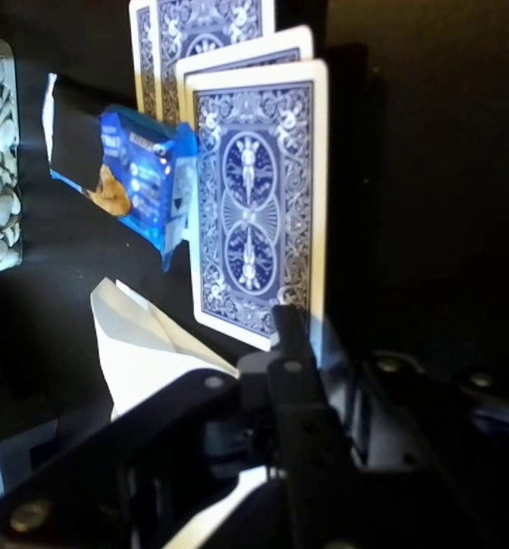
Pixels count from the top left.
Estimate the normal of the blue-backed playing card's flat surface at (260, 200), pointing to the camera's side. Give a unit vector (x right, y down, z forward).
[-0.72, 0.21, -0.67]
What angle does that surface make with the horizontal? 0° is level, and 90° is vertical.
1 degree
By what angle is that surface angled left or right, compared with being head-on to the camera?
46 degrees left
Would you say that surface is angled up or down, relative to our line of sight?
Down
